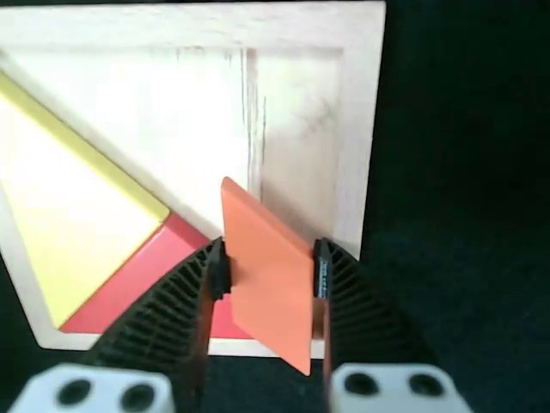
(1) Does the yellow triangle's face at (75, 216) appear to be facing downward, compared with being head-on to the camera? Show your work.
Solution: Normal (right, down, forward): [-0.04, 0.47, -0.88]
Result: Yes.
